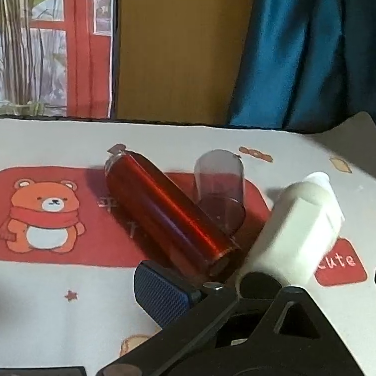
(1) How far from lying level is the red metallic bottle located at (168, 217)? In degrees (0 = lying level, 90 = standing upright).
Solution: 1 deg
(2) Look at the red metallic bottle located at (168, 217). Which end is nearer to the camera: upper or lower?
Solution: The lower end
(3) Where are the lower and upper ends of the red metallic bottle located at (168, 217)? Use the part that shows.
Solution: (225, 277) and (109, 159)
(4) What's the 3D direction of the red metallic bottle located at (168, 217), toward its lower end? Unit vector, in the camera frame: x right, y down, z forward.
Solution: (0.64, 0.54, -0.55)
